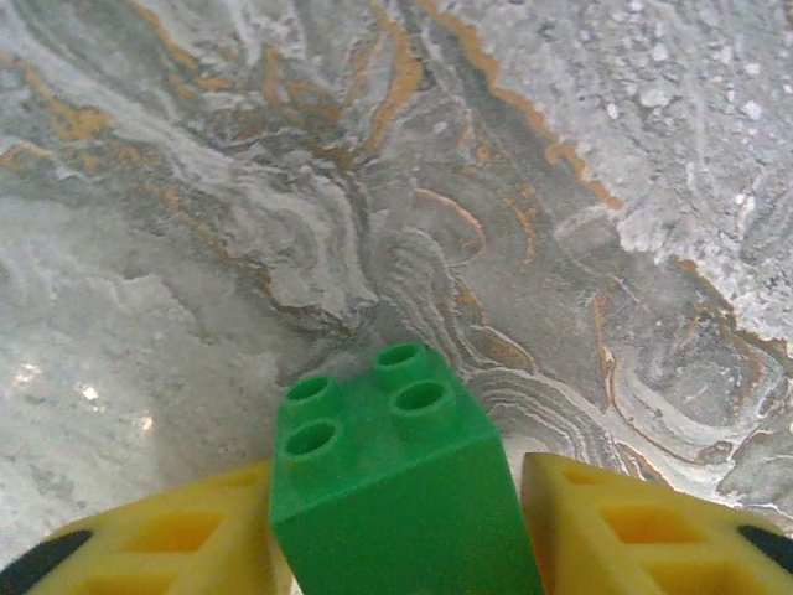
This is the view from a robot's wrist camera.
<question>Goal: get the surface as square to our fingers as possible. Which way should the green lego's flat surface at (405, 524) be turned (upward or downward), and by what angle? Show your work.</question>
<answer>Normal (right, down, forward): x=0.14, y=0.22, z=-0.96
Fingers: x=0.02, y=-0.43, z=0.90
Result: Turn it down by 12 degrees.</answer>
